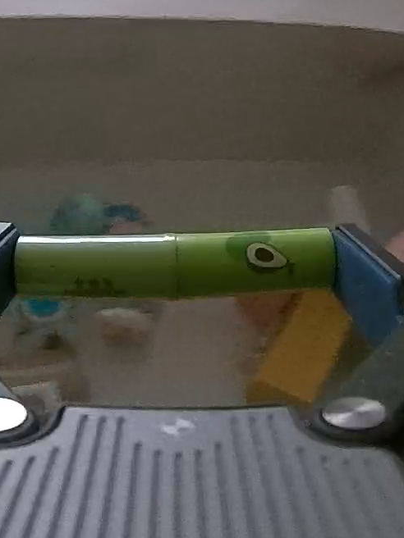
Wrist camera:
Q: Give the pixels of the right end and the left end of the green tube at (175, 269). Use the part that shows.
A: (335, 258) and (14, 272)
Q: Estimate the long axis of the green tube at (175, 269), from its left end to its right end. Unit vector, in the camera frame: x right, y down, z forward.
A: [0.99, -0.05, 0.10]
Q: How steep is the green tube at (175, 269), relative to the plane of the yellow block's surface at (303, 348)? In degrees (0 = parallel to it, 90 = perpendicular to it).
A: 1 degree
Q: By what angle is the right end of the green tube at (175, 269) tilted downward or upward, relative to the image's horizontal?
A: Upward by 2 degrees
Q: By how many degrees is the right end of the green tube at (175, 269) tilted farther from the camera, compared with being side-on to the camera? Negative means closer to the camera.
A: 4
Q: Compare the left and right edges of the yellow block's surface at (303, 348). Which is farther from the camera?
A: The right edge
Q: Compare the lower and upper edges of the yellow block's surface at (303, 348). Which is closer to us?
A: The lower edge
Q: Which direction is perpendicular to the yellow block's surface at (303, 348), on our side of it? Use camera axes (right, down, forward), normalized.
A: [0.08, -0.46, -0.89]
